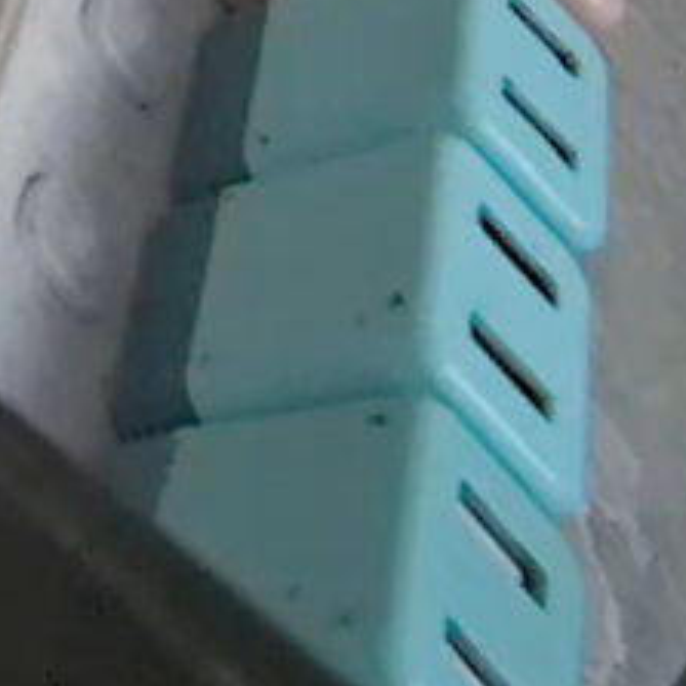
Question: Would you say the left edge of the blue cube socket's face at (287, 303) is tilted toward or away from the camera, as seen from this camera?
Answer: away

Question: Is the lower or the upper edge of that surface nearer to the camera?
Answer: lower

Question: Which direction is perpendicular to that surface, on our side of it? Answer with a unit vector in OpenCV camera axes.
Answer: x=-0.54, y=-0.66, z=-0.52

